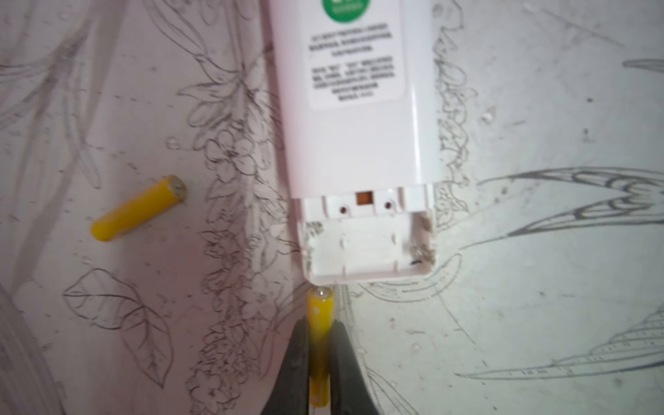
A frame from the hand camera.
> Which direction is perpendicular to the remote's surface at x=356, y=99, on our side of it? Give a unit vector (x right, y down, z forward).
[-0.05, 0.16, -0.99]
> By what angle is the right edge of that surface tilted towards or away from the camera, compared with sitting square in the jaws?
Towards by 7°
